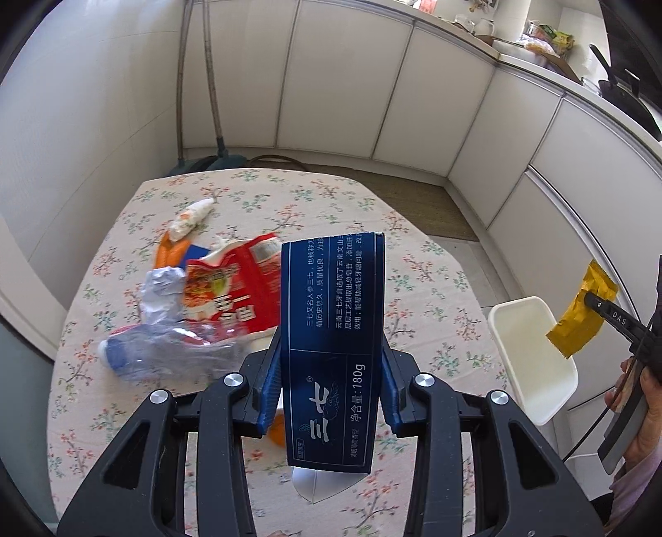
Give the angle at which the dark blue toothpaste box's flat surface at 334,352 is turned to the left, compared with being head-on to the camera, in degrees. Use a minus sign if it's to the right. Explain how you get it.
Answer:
Normal (right, down, forward): (-0.20, -0.09, -0.97)
Result: 11
